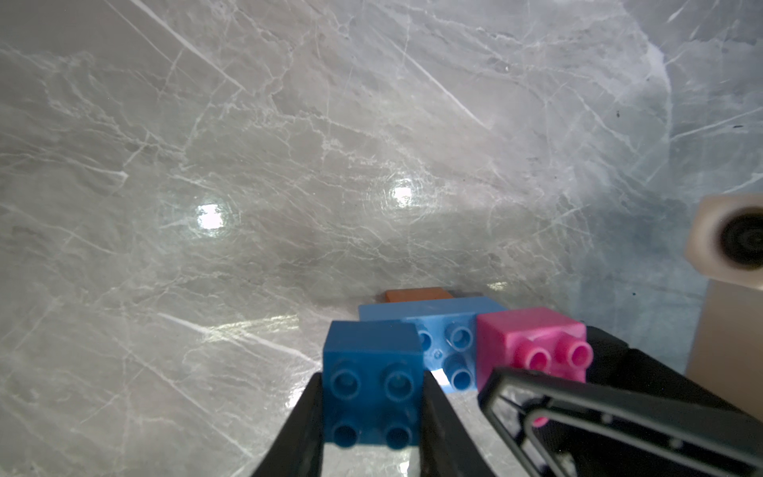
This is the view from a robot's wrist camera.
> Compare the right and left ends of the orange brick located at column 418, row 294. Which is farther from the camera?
right
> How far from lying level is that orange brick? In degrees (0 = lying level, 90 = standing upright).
1°
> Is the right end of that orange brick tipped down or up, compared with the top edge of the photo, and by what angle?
4° up
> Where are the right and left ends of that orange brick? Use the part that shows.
column 452, row 292 and column 385, row 296
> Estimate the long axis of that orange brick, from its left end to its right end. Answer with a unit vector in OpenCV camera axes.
[0.99, -0.04, 0.10]
